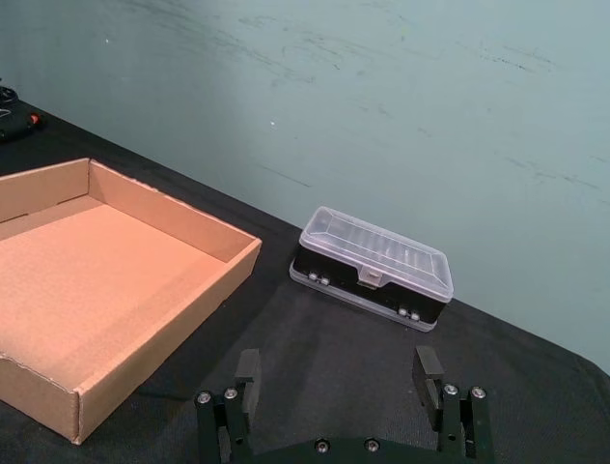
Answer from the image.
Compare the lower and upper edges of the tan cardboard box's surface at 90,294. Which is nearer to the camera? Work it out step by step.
Normal (right, down, forward): [0.31, -0.84, -0.45]
Result: the lower edge
